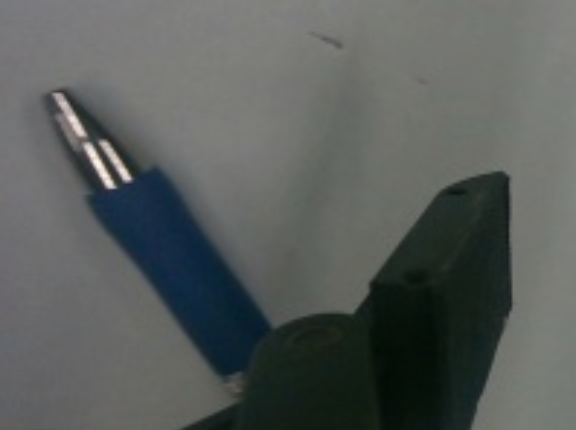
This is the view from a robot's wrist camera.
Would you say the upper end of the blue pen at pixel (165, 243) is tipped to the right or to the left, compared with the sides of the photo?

left

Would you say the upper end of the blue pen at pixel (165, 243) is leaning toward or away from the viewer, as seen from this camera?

toward

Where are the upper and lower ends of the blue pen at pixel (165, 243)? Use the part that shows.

(54, 92) and (261, 376)

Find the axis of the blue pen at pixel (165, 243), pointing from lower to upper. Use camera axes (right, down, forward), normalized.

x=-0.49, y=-0.85, z=-0.18

